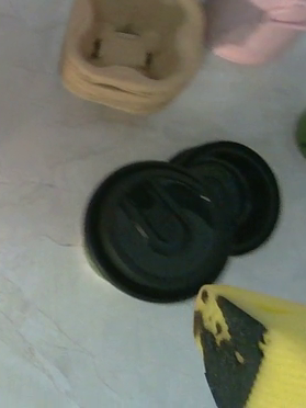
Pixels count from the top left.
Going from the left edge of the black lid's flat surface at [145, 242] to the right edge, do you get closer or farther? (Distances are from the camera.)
farther
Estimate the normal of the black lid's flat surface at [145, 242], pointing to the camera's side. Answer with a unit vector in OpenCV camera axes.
(0.31, -0.15, -0.94)
